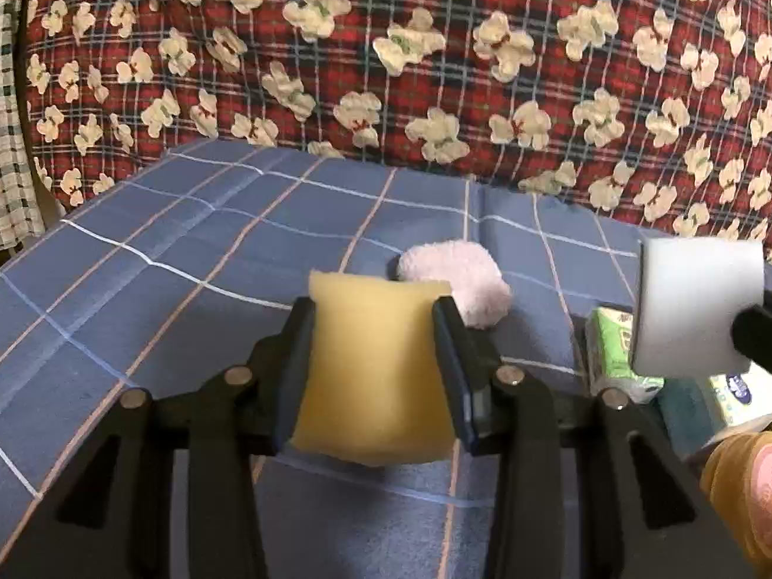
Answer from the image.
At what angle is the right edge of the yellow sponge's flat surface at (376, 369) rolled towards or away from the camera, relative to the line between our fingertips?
away from the camera by 5°
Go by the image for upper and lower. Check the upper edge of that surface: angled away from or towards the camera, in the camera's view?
away from the camera
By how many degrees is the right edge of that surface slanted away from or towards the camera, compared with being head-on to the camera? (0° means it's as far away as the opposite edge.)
away from the camera by 6°
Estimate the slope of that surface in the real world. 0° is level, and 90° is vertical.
22°
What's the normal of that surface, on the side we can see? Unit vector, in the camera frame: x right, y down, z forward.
x=0.13, y=-0.43, z=-0.89
